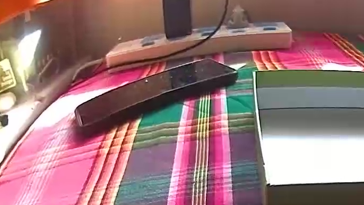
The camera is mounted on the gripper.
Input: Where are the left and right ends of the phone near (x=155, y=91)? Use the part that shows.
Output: (x=76, y=123) and (x=236, y=68)
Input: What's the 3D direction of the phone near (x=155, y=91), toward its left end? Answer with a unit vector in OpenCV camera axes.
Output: (-0.92, 0.28, -0.28)
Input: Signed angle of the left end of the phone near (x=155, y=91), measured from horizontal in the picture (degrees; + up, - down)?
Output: -19
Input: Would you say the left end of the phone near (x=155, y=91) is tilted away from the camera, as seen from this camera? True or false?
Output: False.
